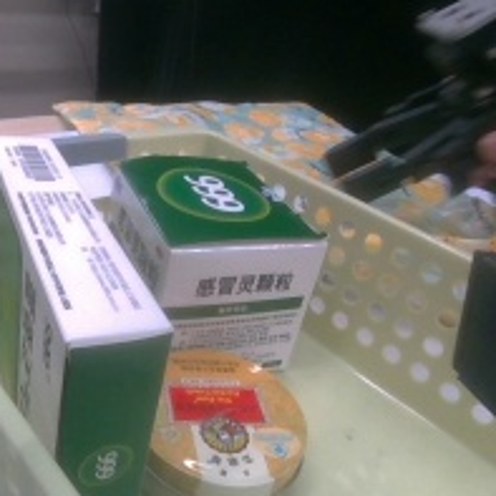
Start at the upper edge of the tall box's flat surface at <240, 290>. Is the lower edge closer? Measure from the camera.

no

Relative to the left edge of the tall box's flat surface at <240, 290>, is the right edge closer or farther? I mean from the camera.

farther

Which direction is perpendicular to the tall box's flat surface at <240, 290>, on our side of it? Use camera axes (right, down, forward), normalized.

[0.44, 0.51, -0.74]

